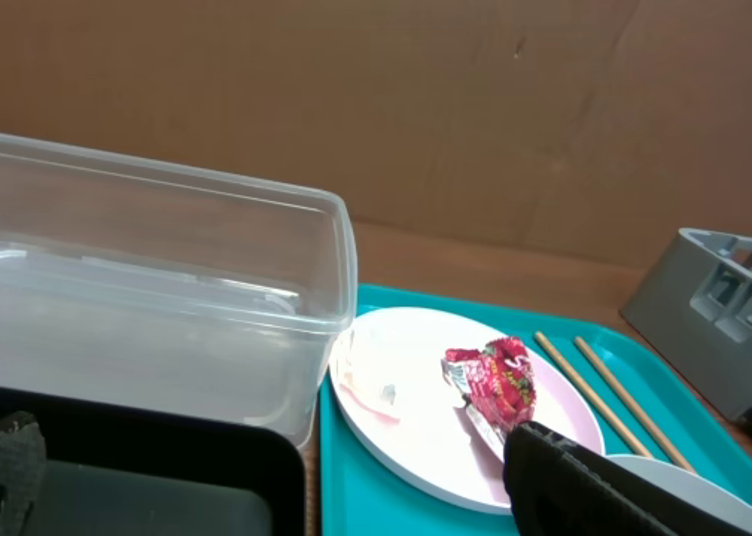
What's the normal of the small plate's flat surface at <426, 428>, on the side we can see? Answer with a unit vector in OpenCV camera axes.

x=0.29, y=-0.83, z=-0.47

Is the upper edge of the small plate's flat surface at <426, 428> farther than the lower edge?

Yes

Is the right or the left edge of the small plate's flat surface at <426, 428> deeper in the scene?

Right

